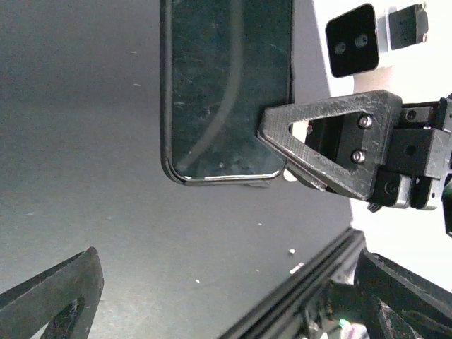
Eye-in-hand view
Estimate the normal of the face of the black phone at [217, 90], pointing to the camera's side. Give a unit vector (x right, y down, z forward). (0.37, 0.09, -0.92)
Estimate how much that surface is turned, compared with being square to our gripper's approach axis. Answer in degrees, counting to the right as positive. 24
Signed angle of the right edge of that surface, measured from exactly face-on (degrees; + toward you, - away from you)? -20
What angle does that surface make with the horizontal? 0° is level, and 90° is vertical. 31 degrees.
